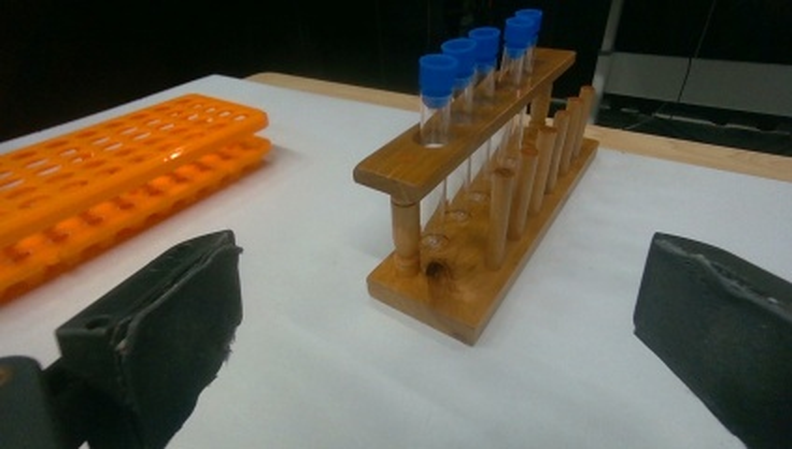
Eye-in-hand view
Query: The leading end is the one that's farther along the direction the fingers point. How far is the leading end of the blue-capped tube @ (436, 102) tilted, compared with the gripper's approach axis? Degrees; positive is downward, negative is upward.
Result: 68
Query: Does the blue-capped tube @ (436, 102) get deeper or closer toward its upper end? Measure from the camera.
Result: Closer.
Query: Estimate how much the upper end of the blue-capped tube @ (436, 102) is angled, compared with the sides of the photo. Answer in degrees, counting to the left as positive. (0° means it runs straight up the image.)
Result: -3
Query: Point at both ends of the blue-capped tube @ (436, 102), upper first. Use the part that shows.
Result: (438, 55) and (434, 147)
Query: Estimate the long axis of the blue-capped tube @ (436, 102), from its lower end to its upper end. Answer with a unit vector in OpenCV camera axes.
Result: x=-0.02, y=-0.76, z=-0.65
